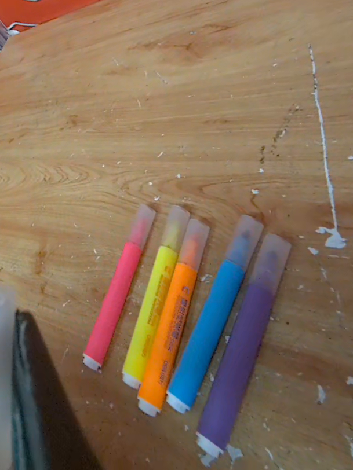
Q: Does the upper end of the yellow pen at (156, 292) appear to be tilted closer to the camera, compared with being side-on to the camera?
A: no
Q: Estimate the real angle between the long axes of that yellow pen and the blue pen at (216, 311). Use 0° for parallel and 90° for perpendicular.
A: 10°
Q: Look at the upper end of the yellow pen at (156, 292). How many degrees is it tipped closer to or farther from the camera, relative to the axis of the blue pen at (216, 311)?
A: farther from the camera by 6°
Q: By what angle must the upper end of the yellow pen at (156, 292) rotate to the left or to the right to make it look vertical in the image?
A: turn it to the left by 16°
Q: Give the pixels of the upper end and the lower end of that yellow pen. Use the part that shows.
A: (181, 207) and (129, 386)
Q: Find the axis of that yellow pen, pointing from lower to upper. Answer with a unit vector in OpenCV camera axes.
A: [0.30, -0.88, 0.36]
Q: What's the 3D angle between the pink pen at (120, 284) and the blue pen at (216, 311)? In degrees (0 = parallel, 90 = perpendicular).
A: 6°
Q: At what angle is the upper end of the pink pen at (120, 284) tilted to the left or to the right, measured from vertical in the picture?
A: to the right by 20°
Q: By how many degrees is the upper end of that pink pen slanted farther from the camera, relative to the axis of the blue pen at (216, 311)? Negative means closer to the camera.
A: 3
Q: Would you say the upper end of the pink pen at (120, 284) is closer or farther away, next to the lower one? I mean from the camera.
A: farther away
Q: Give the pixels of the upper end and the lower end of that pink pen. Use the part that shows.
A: (148, 206) and (90, 368)
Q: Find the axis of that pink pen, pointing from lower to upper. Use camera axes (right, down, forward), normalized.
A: [0.34, -0.89, 0.31]
